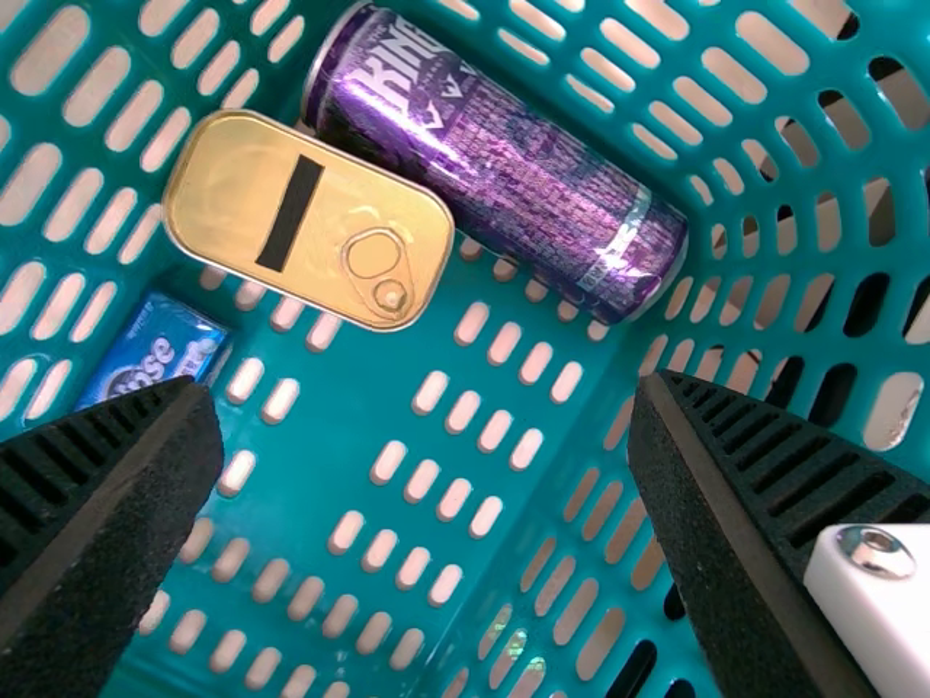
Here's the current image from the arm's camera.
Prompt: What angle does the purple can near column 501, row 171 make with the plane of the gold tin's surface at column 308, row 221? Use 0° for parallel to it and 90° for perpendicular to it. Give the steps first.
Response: Ends: left column 325, row 42; right column 663, row 291
Axis, right to left (right, down, forward): [-0.82, -0.55, -0.15]
Other normal: [0.12, 0.07, -0.99]
Result: 1°

